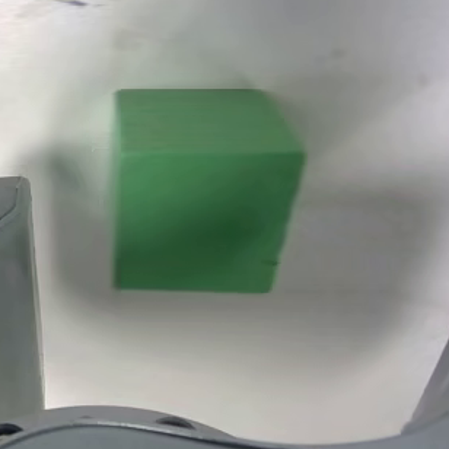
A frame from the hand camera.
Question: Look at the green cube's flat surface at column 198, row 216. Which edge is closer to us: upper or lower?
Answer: The upper edge

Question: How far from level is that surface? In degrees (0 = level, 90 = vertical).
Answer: 3°

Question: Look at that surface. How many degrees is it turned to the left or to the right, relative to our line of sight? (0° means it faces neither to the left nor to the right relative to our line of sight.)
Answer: To the right by 9°

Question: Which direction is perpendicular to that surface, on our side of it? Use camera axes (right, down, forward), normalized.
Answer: x=0.17, y=0.52, z=-0.84

